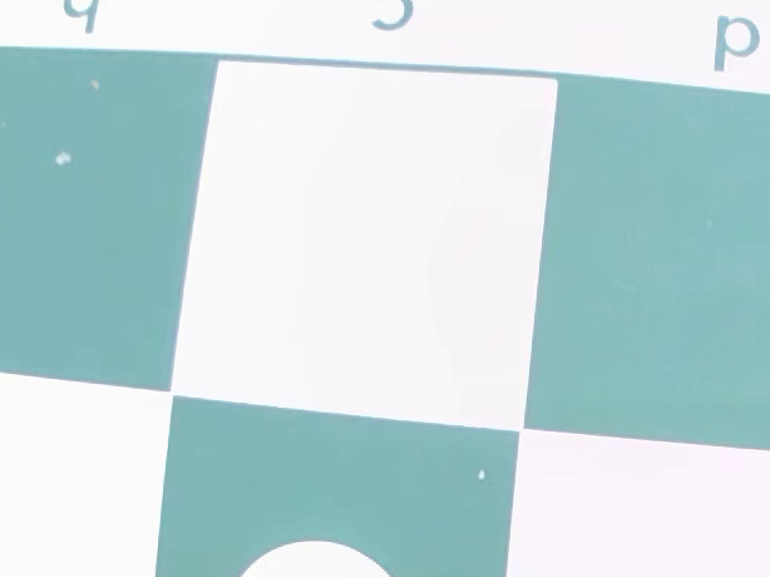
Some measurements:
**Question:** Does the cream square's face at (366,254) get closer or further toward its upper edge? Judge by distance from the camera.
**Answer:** Further

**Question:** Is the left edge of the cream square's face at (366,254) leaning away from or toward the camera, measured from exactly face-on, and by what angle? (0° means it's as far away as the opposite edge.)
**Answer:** 10° away

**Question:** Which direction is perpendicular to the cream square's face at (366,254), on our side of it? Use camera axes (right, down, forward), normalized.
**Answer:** (-0.15, -0.18, -0.97)

